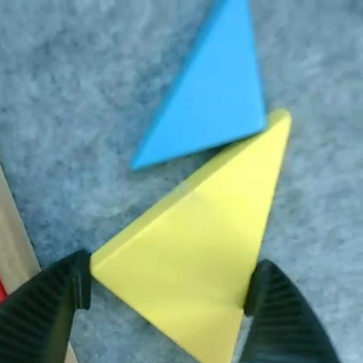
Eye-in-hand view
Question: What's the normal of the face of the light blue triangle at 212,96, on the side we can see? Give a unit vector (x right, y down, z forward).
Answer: x=0.16, y=0.37, z=-0.91

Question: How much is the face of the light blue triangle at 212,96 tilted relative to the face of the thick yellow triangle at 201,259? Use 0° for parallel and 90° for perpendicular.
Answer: 2 deg

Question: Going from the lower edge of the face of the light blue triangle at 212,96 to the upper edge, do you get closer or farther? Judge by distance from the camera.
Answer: closer

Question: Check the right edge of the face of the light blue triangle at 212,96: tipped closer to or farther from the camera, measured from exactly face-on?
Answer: farther

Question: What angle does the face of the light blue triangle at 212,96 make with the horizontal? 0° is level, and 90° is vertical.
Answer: 3 deg

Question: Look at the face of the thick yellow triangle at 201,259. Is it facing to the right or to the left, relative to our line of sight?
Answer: right

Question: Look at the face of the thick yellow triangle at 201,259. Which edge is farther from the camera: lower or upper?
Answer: lower

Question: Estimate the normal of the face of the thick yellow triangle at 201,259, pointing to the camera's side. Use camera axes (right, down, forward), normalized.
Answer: x=0.17, y=0.41, z=-0.90

